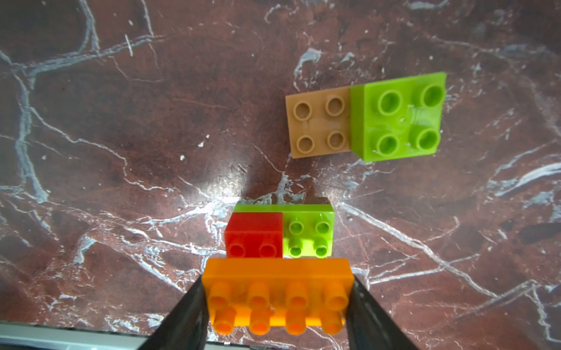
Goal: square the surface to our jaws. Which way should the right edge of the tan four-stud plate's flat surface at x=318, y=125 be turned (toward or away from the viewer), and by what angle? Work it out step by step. Normal (right, down, forward): (-0.03, 0.34, -0.94)
Line between the fingertips: (1.00, 0.01, 0.02)
Result: turn it away from the viewer by 3°
